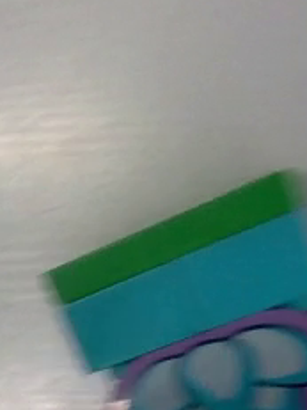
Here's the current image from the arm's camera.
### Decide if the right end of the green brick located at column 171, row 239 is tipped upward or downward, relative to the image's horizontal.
Up

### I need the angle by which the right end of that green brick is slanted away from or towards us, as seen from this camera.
7 degrees towards

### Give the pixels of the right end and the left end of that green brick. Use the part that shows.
column 296, row 187 and column 53, row 288

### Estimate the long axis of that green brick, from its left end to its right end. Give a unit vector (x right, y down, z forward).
x=0.92, y=-0.38, z=-0.12

